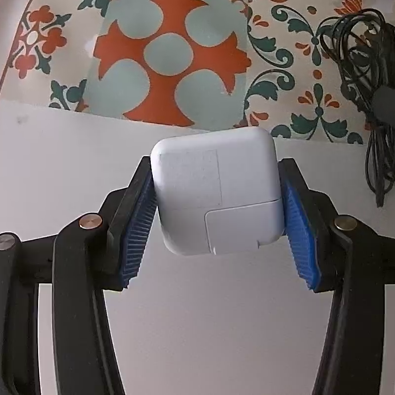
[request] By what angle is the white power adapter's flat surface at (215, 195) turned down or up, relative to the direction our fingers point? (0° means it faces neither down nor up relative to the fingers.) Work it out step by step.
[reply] Normal (right, down, forward): x=-0.05, y=0.19, z=-0.98
Fingers: x=0.05, y=-0.59, z=0.81
Result: 25° up
